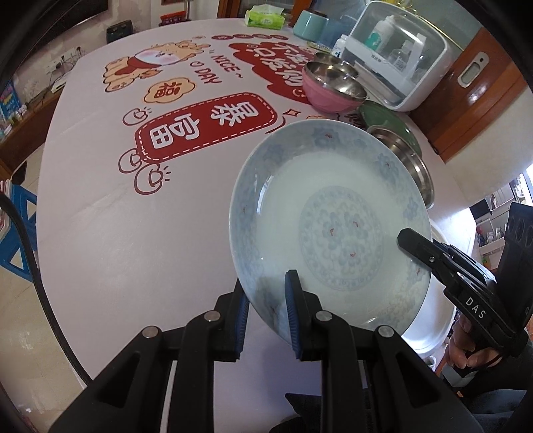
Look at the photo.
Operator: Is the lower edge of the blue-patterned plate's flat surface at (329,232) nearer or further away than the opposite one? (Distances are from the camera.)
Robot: nearer
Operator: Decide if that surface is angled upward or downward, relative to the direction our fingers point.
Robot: upward
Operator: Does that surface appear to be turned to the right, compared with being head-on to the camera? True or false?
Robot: true
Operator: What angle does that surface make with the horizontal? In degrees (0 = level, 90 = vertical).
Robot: 10 degrees
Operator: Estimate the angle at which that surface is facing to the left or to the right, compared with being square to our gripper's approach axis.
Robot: 15 degrees to the right
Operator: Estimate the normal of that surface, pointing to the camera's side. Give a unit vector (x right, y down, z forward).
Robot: x=0.26, y=-0.23, z=-0.94
